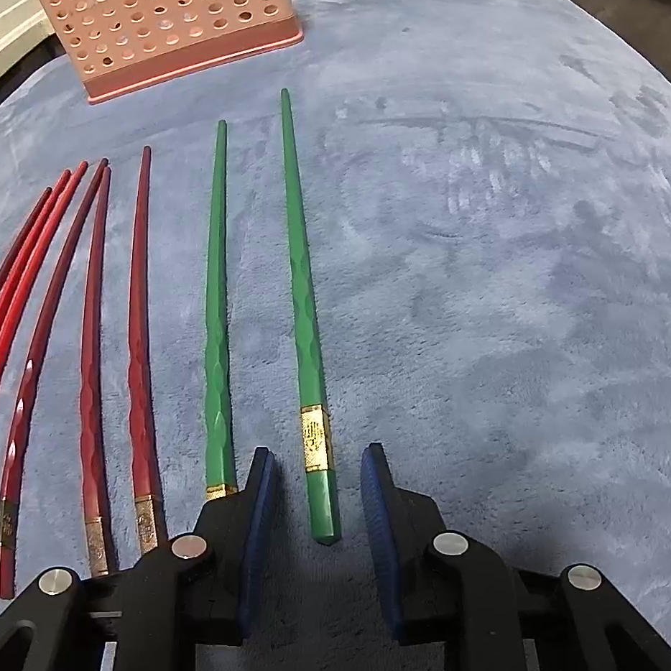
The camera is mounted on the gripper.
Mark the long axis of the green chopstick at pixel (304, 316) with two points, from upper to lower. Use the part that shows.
(284, 89) and (327, 544)

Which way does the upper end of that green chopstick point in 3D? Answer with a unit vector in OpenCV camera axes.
(-0.11, -0.84, 0.54)

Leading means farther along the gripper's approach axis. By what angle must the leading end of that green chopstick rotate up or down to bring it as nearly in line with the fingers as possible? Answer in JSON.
{"turn": "down", "degrees": 44}

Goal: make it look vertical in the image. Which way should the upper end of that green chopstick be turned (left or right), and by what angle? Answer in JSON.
{"turn": "right", "degrees": 5}

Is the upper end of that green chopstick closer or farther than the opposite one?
farther

